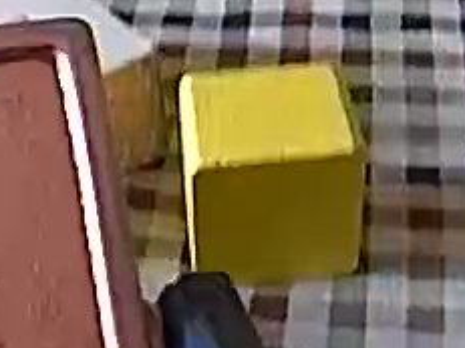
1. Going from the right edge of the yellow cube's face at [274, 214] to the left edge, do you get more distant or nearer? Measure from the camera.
Nearer.
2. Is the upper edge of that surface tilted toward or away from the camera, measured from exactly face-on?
Toward.
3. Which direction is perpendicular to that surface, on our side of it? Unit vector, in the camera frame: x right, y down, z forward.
[0.12, 0.62, -0.78]
